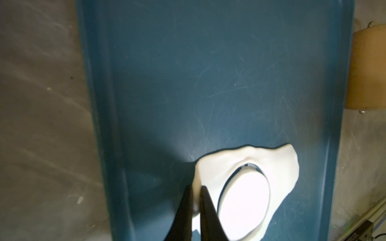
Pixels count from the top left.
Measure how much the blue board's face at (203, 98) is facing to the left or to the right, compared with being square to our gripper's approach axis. right by 25 deg
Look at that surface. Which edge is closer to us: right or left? left
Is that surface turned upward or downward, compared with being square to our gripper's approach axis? up
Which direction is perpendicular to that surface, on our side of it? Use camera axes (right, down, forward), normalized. (0.39, 0.15, -0.91)
